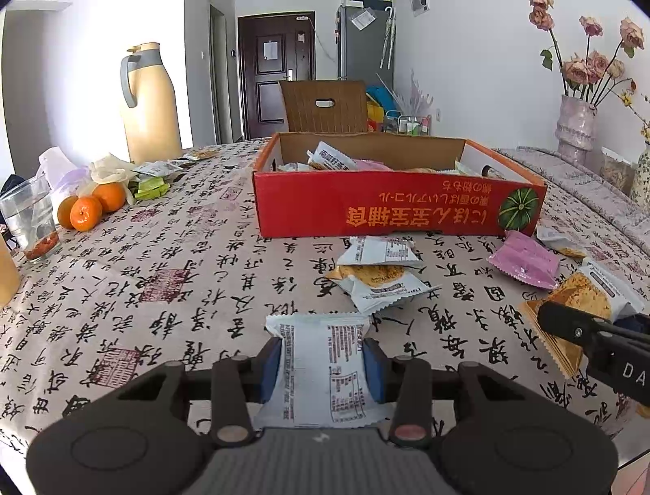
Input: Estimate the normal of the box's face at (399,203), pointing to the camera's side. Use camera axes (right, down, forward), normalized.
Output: [0.05, 0.56, -0.82]
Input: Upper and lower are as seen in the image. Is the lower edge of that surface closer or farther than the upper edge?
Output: farther
